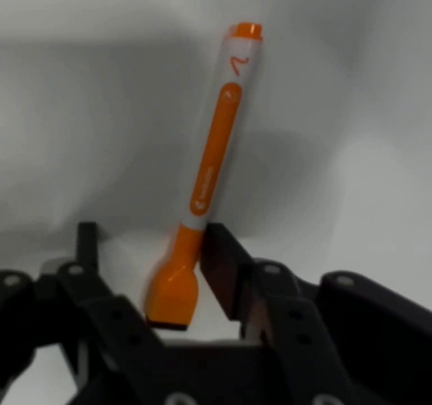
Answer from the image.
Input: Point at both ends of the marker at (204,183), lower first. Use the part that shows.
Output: (163,329) and (250,22)
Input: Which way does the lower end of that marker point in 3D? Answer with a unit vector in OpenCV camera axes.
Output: [-0.26, 0.95, 0.18]
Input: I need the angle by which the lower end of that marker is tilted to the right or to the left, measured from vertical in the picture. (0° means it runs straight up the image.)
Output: Left by 16 degrees.
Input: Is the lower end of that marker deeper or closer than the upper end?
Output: Deeper.
